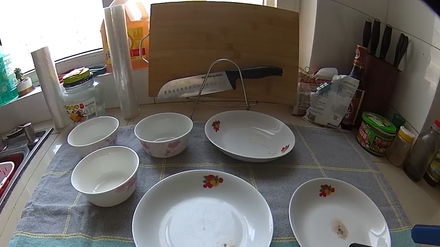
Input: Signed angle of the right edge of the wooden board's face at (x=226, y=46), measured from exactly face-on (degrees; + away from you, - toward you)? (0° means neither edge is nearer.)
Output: 2
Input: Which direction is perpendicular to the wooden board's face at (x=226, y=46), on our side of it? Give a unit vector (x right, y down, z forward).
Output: [0.01, 0.13, -0.99]
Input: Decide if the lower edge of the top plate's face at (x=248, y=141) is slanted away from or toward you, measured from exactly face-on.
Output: Toward.
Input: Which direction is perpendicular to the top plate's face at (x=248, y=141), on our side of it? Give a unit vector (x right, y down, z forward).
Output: [0.03, -0.86, -0.51]
